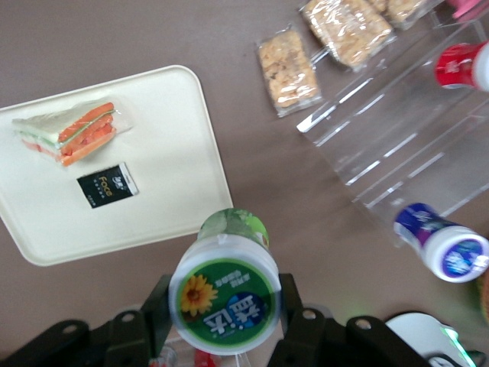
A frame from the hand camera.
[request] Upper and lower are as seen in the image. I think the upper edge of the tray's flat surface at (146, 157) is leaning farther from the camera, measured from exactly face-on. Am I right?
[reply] no
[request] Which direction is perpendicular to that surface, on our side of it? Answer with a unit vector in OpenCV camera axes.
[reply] x=0.02, y=0.32, z=-0.95
